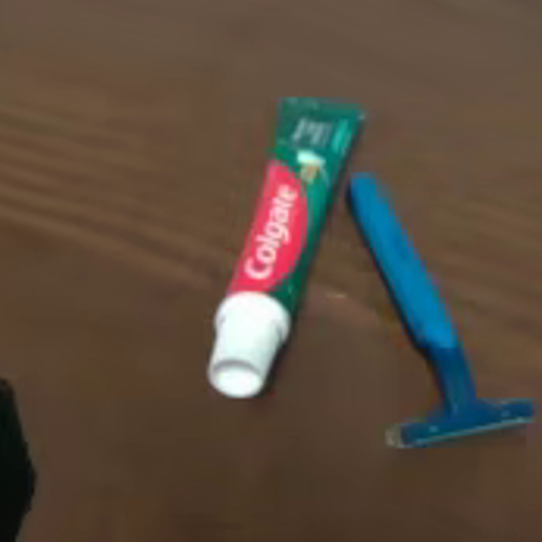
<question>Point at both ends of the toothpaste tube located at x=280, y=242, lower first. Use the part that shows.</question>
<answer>x=234, y=397 and x=324, y=97</answer>
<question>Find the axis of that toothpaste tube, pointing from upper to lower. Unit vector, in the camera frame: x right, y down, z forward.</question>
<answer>x=-0.19, y=0.66, z=-0.73</answer>
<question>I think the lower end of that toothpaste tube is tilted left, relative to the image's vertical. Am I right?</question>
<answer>yes</answer>
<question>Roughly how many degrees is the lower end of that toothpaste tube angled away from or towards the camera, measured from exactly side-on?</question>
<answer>50° towards</answer>
